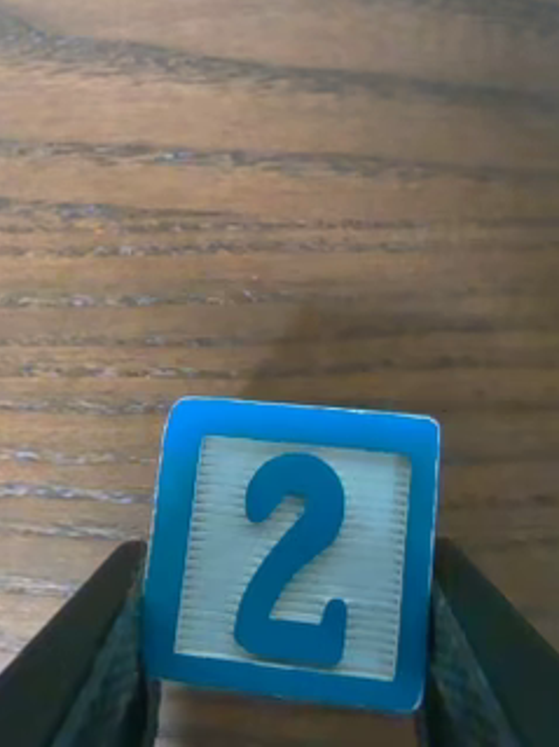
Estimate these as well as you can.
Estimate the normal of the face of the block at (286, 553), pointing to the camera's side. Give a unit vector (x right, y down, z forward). x=-0.07, y=-0.12, z=-0.99
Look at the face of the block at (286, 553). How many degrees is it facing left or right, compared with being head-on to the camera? Left by 3°.
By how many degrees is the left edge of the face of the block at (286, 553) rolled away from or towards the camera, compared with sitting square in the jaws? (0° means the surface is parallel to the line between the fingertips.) Away from the camera by 4°.
